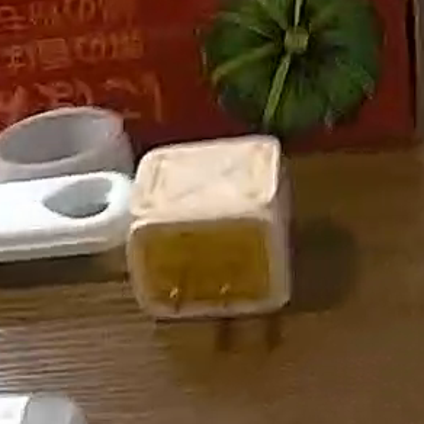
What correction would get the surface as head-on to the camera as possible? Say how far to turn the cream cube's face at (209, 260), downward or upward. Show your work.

Normal (right, down, forward): x=-0.05, y=0.48, z=-0.88
Result: turn it upward by 31 degrees

